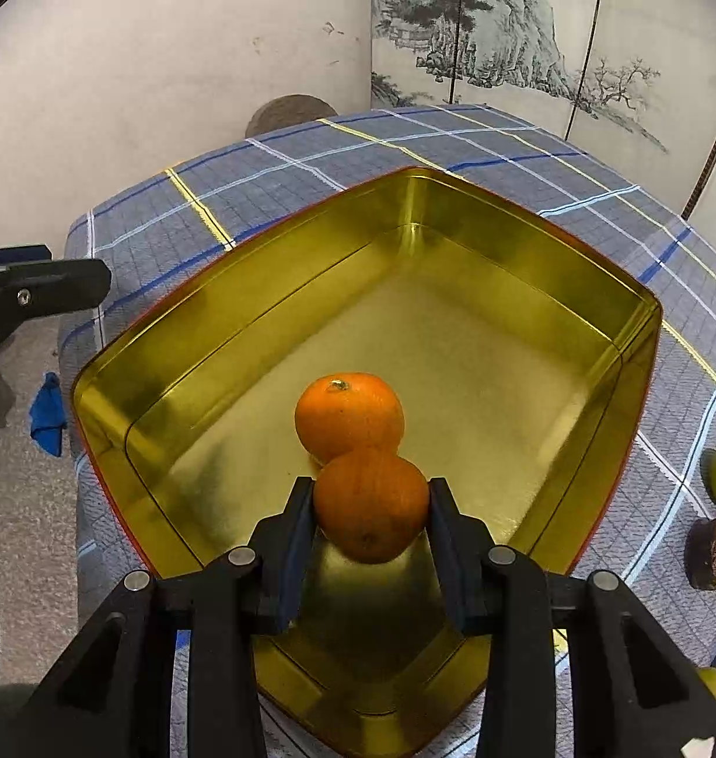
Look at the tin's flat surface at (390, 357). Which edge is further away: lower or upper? upper
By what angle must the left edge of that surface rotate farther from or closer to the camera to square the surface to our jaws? 0 deg
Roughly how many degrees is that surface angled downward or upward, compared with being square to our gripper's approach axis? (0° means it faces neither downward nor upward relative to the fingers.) 45 deg up
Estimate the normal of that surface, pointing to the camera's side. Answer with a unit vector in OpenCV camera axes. (-0.01, -0.54, -0.84)
